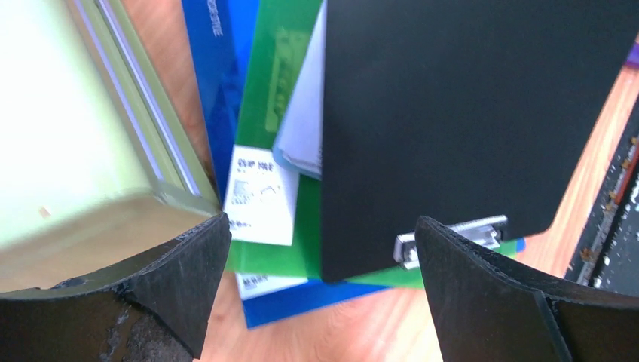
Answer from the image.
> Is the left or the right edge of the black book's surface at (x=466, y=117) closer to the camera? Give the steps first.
Normal (right, down, forward): (0.27, 0.49, -0.83)
Result: The left edge
